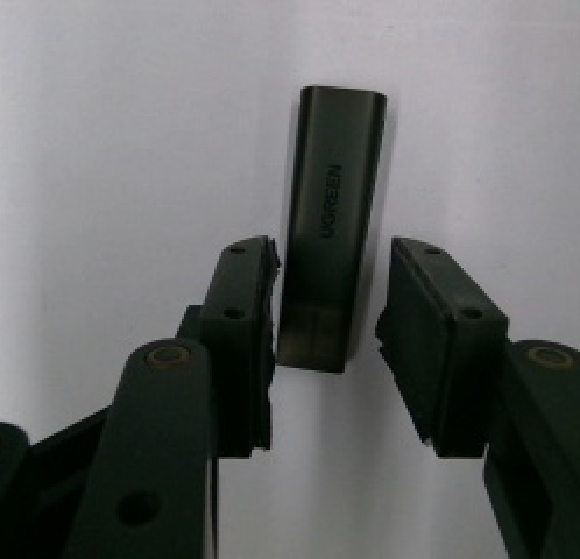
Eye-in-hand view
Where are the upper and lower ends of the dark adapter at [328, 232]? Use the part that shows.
[346, 88] and [311, 370]
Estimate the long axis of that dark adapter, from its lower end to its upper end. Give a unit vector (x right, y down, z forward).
[0.11, -0.98, -0.17]
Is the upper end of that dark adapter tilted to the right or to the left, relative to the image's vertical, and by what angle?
7° right
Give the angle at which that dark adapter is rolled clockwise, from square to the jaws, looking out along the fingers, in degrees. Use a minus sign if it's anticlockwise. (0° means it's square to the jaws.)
6
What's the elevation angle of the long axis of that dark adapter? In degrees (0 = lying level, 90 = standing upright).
4°
